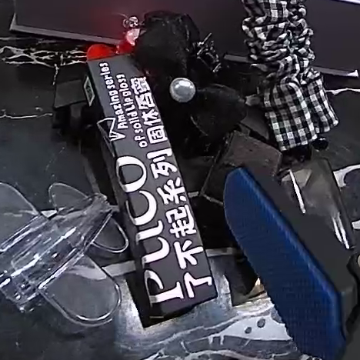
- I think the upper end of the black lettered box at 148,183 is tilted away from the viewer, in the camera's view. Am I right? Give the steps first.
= Ends: upper 107,55; lower 185,311
Axis, lower to upper (right, down, forward): x=-0.32, y=-0.94, z=0.15
Result: Yes.
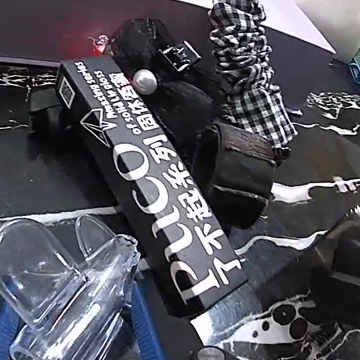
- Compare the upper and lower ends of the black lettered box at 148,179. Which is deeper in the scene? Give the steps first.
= Ends: upper 76,55; lower 213,307
Axis, lower to upper (right, down, forward): x=-0.48, y=-0.85, z=0.22
Result: The upper end.
